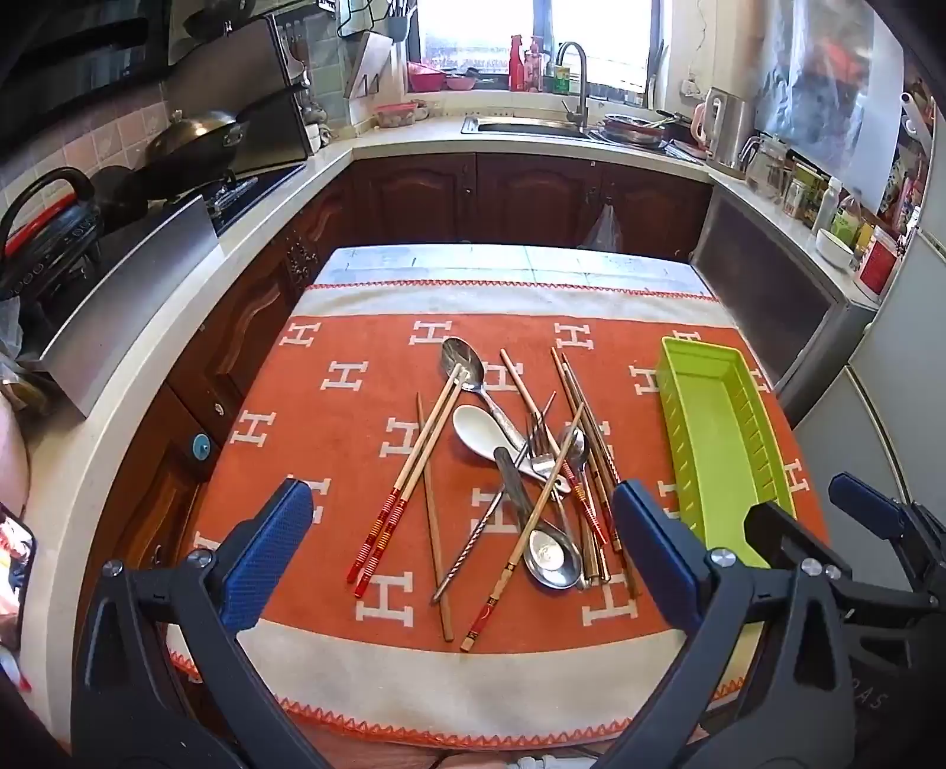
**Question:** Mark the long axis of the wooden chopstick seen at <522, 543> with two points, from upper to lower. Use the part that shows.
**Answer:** <572, 430> and <463, 650>

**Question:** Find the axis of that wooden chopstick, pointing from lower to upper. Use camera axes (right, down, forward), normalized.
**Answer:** [0.46, -0.73, 0.51]

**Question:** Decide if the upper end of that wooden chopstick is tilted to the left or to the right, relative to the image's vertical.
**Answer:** To the right.

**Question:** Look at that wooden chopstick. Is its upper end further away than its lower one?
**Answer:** Yes.

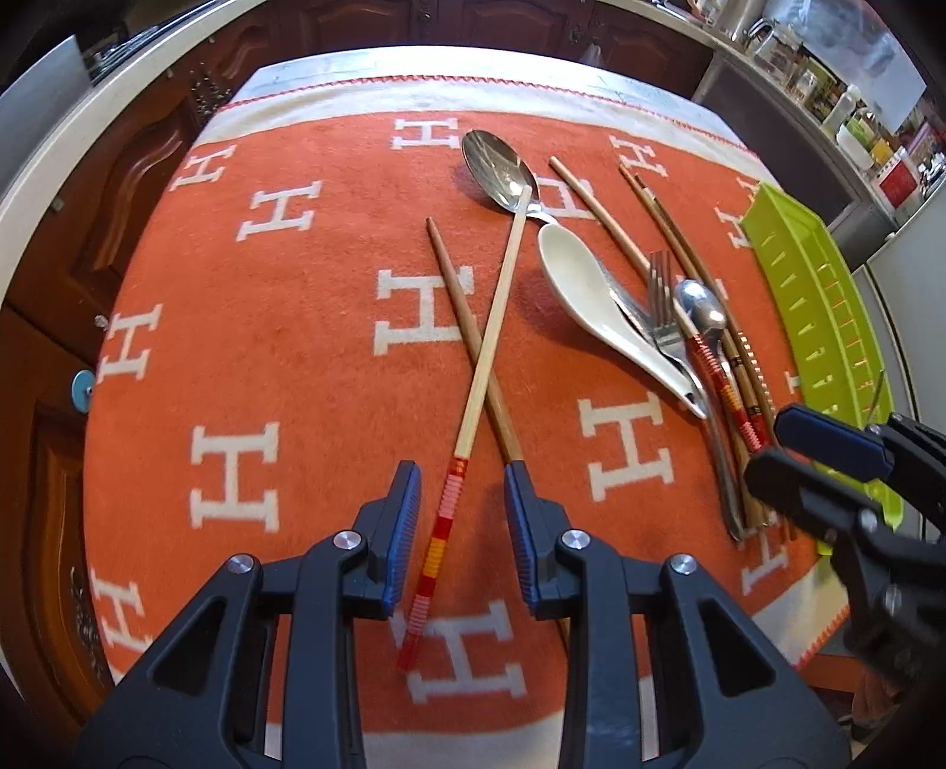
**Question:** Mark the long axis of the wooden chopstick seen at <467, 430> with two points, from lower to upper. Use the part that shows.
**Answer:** <402, 670> and <527, 185>

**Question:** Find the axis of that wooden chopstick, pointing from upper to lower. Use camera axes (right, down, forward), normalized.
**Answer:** [-0.24, 0.91, -0.35]

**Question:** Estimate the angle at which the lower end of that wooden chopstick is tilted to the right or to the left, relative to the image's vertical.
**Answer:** 15° to the left.

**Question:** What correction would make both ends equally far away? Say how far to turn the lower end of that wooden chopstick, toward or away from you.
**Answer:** Turn it 23° away from me.

